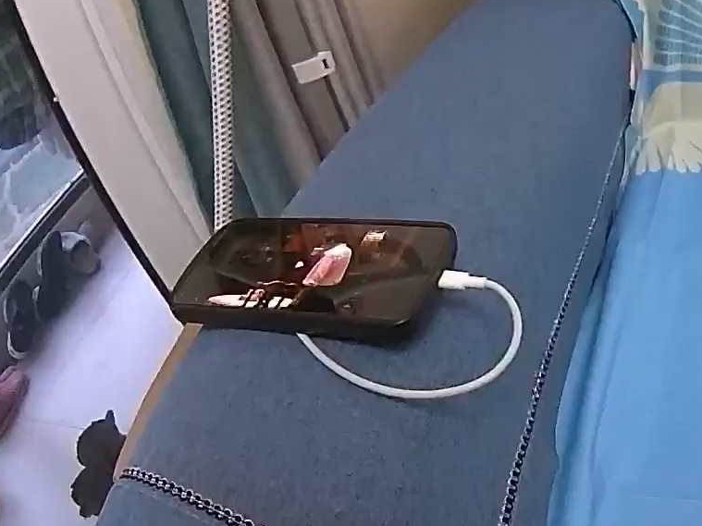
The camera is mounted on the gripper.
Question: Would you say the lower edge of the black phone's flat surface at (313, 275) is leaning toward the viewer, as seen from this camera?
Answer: yes

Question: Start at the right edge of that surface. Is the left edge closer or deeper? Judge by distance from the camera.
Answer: deeper

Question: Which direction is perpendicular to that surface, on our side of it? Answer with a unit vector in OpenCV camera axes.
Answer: (-0.28, -0.76, -0.59)

